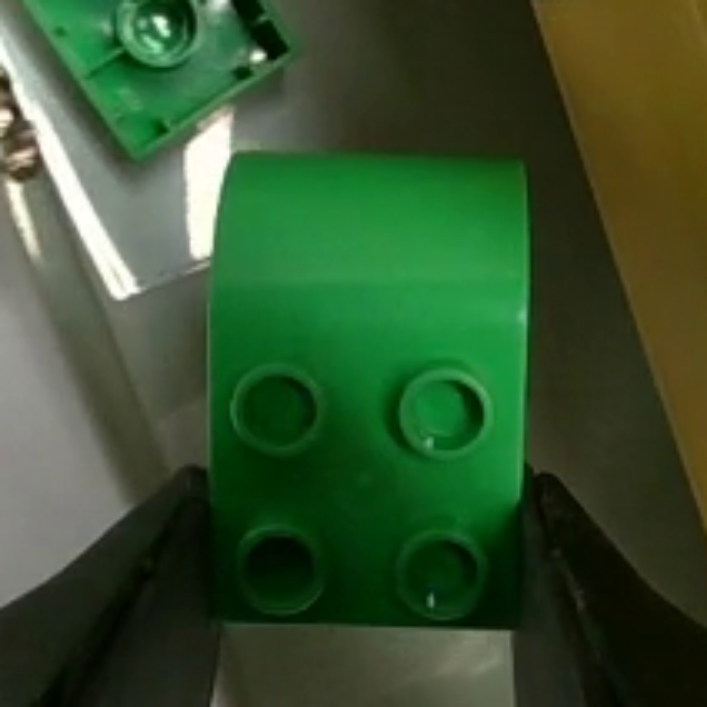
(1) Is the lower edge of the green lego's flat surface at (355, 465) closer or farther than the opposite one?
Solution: farther
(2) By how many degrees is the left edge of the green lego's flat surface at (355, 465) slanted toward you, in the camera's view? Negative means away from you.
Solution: -4
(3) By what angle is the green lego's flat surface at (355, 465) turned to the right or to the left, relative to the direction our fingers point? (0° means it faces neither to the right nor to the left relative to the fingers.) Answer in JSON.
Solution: {"direction": "left", "degrees": 2}
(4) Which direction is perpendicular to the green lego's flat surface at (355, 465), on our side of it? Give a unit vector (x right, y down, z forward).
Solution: [-0.08, 0.18, -0.98]
